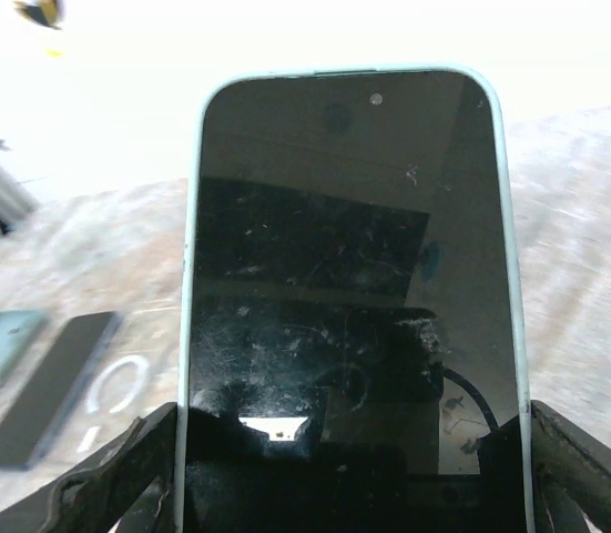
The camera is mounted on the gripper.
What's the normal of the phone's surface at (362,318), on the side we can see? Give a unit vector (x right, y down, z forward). [-0.10, -0.22, -0.97]
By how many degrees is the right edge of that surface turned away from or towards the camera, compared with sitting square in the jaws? 0°
